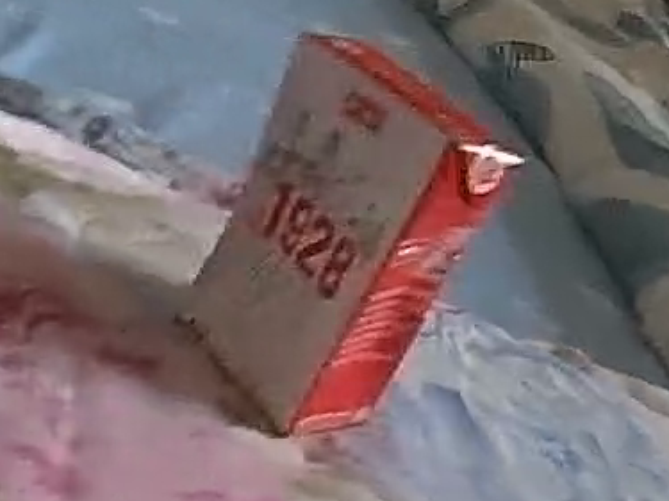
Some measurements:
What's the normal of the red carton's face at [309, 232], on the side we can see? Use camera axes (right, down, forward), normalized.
x=-0.59, y=-0.03, z=-0.81
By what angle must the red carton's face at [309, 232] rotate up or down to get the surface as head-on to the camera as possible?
Turn it 3 degrees down.
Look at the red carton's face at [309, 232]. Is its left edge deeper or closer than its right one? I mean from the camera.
Deeper.
